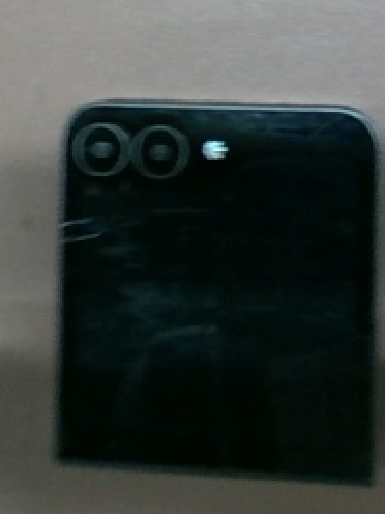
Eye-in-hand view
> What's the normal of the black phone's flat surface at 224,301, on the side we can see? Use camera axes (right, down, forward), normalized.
[-0.13, 0.25, -0.96]
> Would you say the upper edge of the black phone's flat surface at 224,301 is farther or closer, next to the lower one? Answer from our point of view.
Closer
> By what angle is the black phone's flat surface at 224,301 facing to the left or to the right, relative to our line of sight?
5° to the left
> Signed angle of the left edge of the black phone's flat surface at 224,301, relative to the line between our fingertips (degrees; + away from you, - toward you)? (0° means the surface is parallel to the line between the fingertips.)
5
